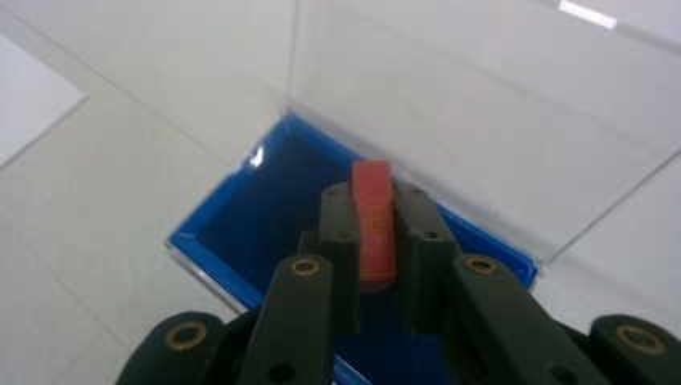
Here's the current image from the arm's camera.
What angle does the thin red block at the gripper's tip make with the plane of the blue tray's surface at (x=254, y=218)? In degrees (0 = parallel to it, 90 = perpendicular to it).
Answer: 0°
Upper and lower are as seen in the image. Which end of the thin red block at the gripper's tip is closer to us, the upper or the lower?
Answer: lower
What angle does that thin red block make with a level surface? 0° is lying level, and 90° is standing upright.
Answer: 0°
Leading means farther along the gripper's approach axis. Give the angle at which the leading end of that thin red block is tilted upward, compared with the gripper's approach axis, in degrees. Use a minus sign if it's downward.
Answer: 48
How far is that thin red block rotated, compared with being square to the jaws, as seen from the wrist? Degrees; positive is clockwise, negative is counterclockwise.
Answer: -4
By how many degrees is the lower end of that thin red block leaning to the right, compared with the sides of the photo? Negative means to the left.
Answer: 5
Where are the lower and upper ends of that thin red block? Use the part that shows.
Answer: (x=380, y=292) and (x=368, y=160)
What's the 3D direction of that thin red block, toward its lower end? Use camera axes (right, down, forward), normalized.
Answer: (0.05, 0.91, -0.41)
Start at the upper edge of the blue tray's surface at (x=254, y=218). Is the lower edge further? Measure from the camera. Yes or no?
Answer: no
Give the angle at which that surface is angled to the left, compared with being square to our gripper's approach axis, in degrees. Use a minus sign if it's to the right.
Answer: 2
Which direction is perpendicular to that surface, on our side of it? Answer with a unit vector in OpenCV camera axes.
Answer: (-0.01, -0.41, -0.91)
